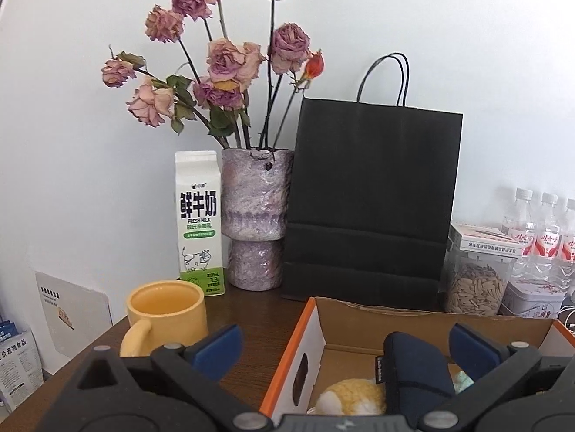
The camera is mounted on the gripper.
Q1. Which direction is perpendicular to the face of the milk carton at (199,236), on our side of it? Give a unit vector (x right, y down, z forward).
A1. [0.37, 0.18, -0.91]

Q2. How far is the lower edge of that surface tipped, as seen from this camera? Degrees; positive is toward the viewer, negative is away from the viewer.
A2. -14

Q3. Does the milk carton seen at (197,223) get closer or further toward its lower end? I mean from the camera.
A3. further

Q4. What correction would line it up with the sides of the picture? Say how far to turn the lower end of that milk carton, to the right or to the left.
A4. turn it 2° left

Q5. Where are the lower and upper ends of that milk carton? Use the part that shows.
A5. (202,296) and (197,150)

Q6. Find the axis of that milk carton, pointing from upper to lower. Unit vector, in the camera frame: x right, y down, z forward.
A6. [-0.02, 0.99, 0.16]

